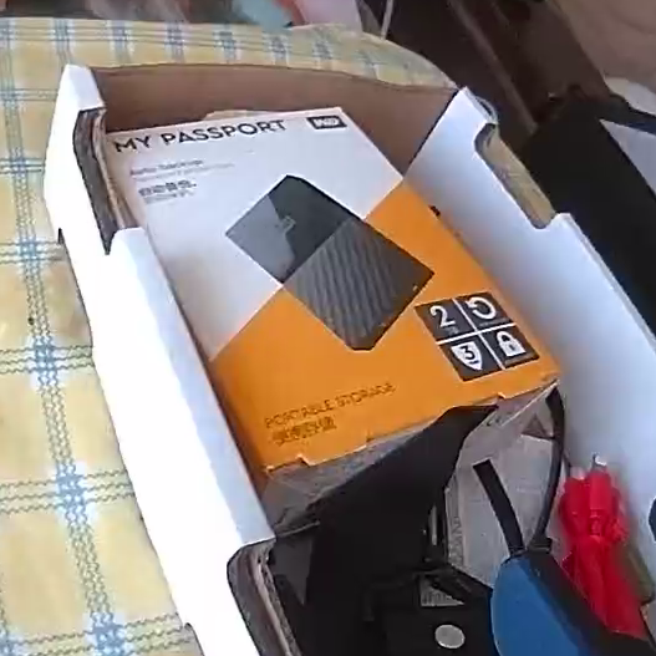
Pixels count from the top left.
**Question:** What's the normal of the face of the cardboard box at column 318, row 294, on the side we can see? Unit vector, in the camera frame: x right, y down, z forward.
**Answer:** (0.24, -0.66, -0.71)

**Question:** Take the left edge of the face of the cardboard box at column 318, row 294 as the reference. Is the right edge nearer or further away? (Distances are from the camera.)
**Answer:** Further away

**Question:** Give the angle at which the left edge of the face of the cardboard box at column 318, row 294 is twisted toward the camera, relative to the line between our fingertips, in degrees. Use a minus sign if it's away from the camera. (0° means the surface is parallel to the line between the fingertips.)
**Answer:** 6

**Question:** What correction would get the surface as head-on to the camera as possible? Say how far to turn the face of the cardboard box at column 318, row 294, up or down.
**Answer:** Turn it down by 46°

